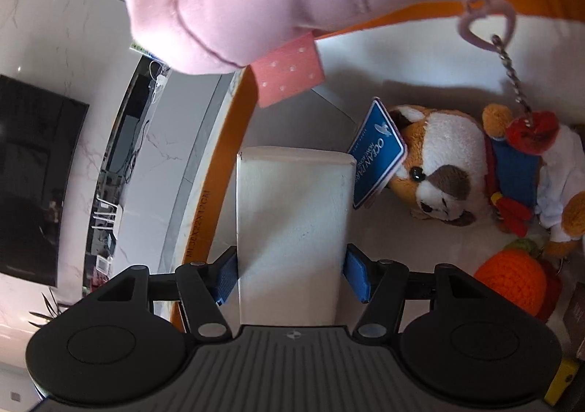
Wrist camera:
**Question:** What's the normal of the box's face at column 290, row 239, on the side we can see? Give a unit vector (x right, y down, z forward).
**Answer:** x=0.01, y=0.29, z=-0.96

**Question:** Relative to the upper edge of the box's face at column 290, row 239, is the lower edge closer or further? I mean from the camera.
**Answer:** Further.

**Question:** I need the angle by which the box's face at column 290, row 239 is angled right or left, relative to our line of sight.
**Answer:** 0 degrees.

